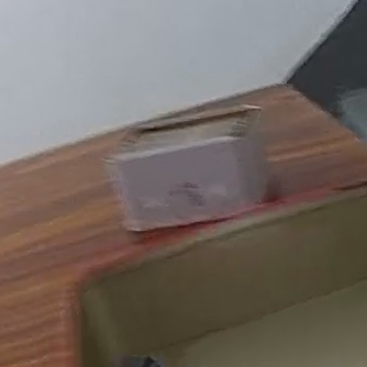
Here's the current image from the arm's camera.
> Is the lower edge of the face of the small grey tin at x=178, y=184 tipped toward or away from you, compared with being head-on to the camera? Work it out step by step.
Normal (right, down, forward): (-0.25, 0.37, -0.90)
Result: Away from me.
